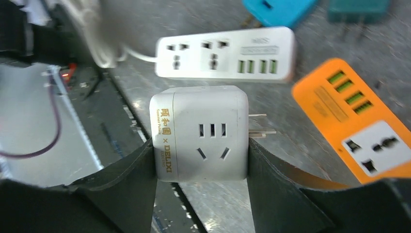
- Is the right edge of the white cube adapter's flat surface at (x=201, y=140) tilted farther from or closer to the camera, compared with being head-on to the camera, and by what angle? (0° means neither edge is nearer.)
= Closer to the camera by 4 degrees
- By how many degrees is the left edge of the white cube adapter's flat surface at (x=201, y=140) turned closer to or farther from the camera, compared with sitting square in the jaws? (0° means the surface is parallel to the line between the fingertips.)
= Farther from the camera by 3 degrees
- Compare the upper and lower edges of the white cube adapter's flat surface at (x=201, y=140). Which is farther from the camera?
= The lower edge
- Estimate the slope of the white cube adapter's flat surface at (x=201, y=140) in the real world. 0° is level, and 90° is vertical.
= 26 degrees
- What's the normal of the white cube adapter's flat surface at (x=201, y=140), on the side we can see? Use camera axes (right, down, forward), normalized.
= x=-0.05, y=0.21, z=-0.98
